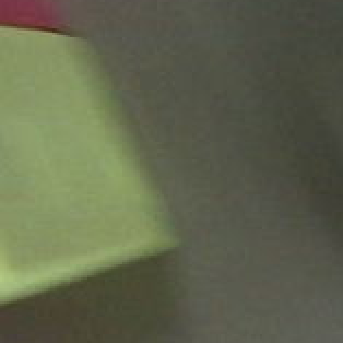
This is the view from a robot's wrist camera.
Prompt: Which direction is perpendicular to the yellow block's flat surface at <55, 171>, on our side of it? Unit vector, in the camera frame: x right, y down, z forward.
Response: [0.75, -0.32, -0.58]

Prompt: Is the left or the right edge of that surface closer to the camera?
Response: The left edge

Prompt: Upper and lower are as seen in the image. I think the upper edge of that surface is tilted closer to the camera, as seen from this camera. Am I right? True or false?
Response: False

